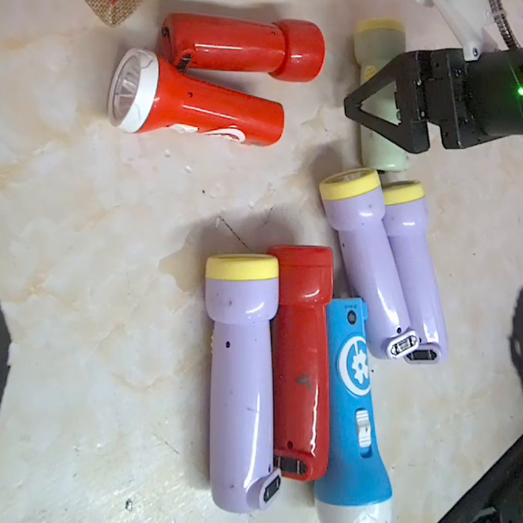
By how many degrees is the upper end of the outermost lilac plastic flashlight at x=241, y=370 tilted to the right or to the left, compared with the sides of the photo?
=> 1 degree left
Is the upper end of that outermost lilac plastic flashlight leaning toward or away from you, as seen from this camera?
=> toward
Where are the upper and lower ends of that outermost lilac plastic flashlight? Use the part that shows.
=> x=240, y=254 and x=243, y=512
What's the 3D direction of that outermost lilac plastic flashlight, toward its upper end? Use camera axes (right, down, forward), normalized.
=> [-0.02, -0.99, -0.12]
